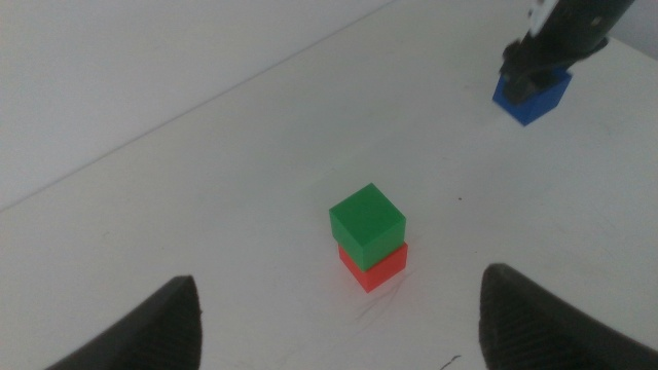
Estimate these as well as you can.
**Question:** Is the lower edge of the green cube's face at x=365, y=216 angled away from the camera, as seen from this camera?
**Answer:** no

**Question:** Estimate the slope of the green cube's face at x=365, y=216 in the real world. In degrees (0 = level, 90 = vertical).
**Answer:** 5 degrees

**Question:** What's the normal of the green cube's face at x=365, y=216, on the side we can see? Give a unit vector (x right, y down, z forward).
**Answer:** [-0.08, -0.51, -0.85]

